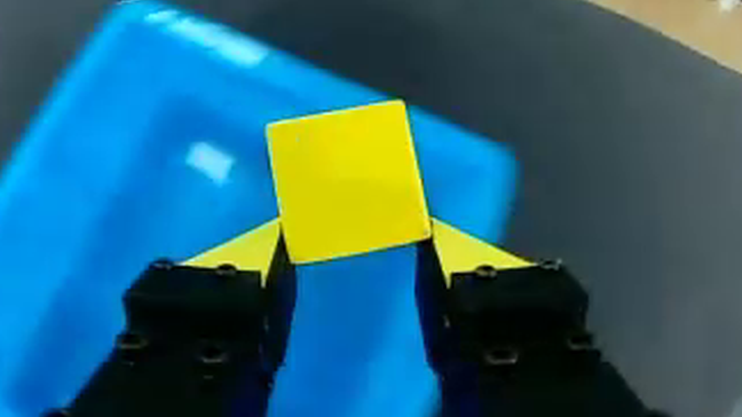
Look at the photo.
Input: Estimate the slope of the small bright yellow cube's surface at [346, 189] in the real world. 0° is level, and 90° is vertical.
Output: 18 deg
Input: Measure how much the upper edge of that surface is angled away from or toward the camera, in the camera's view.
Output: 2 deg toward
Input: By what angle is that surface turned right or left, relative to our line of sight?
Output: 1 deg right
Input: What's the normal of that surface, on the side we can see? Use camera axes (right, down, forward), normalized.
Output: (0.06, 0.08, -1.00)
